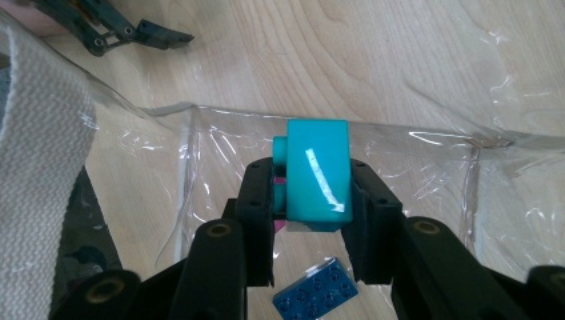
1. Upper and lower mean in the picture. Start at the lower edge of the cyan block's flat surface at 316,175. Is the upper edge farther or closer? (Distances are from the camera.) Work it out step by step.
Normal (right, down, forward): [-0.07, -0.33, -0.94]
Result: farther
